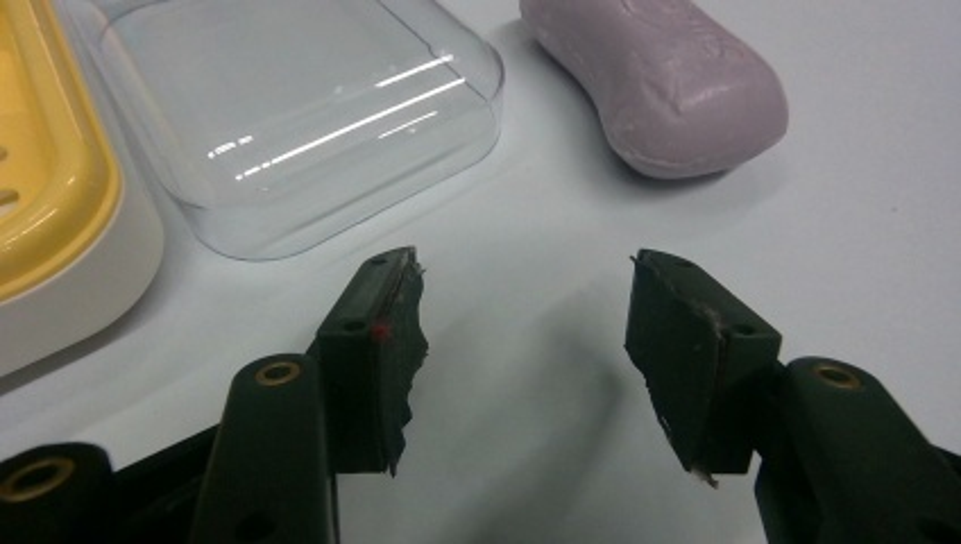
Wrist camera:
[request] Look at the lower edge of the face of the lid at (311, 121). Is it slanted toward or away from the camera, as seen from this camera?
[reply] Toward.
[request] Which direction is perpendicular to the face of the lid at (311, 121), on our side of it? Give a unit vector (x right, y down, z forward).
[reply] [0.05, -0.53, -0.85]
